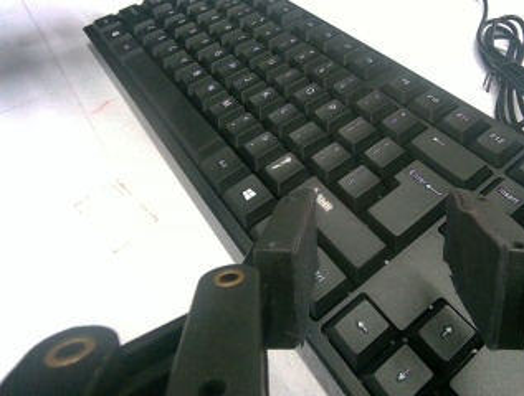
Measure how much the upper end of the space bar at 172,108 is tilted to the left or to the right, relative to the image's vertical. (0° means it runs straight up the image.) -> left by 39°
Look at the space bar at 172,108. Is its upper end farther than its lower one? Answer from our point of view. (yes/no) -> yes
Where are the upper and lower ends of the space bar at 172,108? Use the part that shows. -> 129,55 and 210,154
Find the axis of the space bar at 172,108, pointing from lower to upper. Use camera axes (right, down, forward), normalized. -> x=-0.50, y=-0.59, z=0.63
